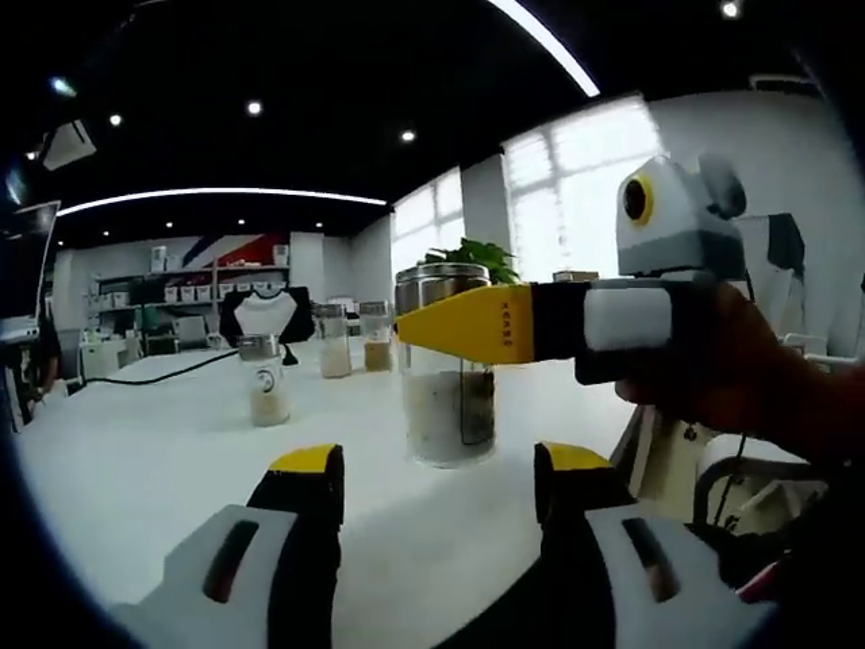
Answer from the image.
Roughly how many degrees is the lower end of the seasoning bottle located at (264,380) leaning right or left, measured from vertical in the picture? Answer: Right by 10°.
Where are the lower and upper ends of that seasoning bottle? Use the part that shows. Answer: (273,424) and (257,335)
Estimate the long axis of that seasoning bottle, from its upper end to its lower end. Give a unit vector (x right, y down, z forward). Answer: [0.12, 0.99, 0.00]
